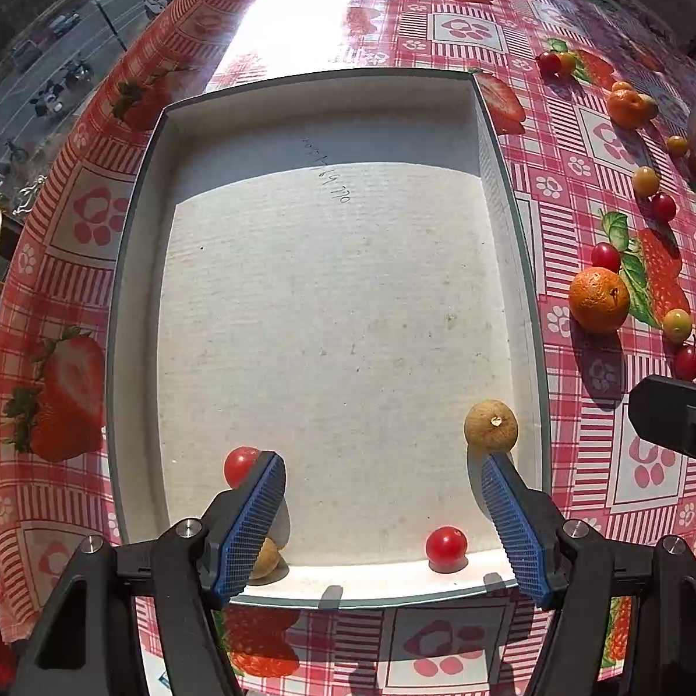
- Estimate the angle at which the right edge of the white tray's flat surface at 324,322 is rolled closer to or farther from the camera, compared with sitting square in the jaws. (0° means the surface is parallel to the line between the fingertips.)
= Farther by 1°
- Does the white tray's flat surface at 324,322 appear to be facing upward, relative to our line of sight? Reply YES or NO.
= YES
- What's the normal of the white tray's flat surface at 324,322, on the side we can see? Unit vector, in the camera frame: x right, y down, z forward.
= [-0.07, -0.16, -0.98]
